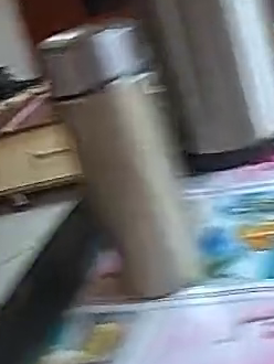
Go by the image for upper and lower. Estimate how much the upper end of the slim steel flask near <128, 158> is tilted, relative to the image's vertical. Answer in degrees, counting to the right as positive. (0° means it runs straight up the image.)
-20
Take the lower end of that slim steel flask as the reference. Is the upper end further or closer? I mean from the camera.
Closer.
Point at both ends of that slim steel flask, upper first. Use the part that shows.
<83, 25> and <178, 291>
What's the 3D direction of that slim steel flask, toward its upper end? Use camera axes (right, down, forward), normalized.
(-0.33, -0.86, -0.39)
